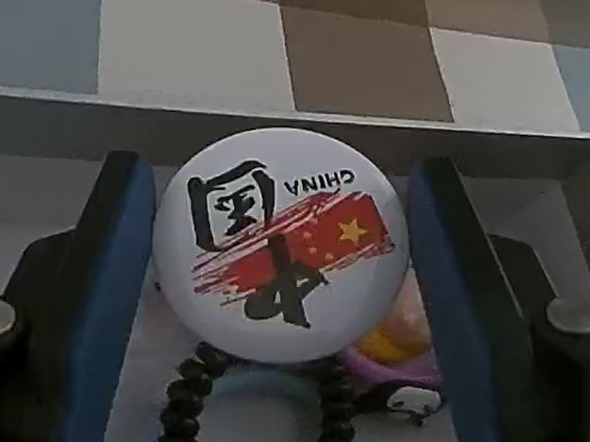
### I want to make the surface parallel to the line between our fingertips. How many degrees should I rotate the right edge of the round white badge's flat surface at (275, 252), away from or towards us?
Turn it away from us by 3 degrees

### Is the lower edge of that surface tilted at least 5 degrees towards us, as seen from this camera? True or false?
True

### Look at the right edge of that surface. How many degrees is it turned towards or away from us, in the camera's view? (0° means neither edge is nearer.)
Towards by 2 degrees

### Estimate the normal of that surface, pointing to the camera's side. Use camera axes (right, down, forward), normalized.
(-0.01, -0.35, -0.94)

